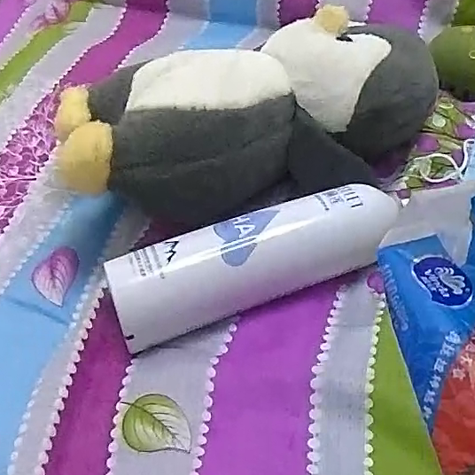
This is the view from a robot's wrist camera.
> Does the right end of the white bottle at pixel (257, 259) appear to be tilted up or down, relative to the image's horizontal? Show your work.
Ends: right (402, 209); left (117, 314)
Result: Up
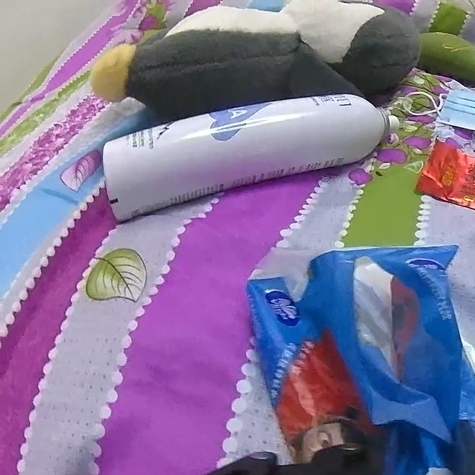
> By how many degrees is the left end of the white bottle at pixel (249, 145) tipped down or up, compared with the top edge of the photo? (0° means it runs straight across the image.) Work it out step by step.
Ends: left (106, 189); right (398, 122)
Result: 13 degrees down
